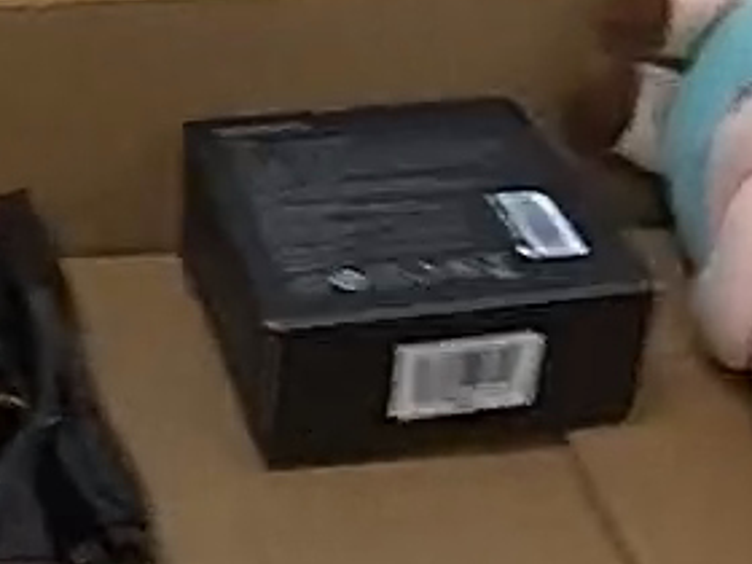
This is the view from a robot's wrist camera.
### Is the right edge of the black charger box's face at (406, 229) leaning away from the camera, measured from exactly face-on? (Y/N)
Y

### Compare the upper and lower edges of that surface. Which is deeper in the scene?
Upper.

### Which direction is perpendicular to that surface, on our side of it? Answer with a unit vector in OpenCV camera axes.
x=0.09, y=-0.82, z=-0.56

